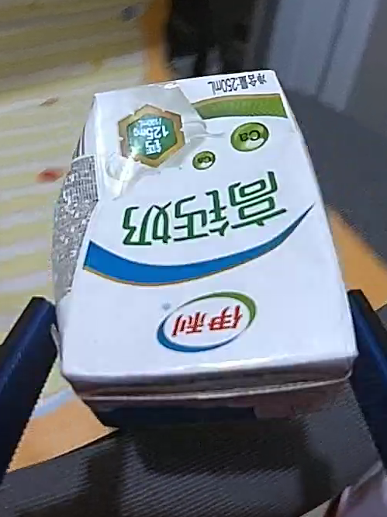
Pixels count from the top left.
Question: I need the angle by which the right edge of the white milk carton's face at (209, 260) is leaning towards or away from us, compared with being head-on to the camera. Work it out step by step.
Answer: Normal (right, down, forward): (-0.12, -0.59, -0.80)
Result: 7 degrees towards.

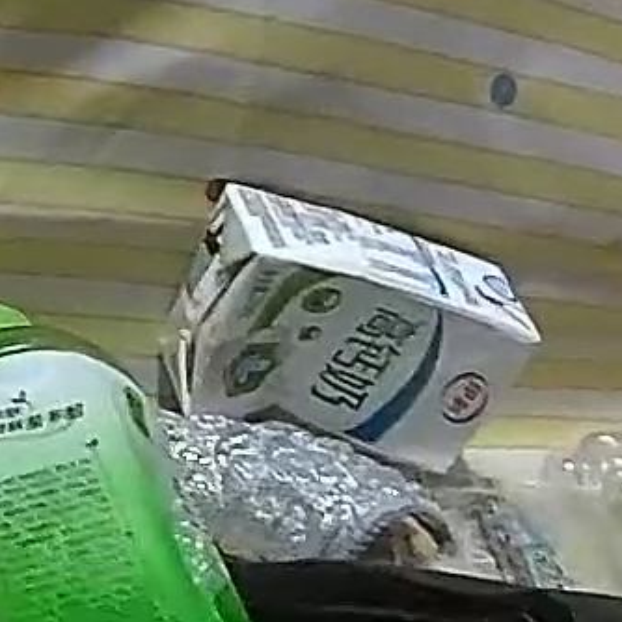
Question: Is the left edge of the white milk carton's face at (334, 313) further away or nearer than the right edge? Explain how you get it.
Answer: Normal (right, down, forward): (0.18, 0.65, -0.74)
Result: Nearer.

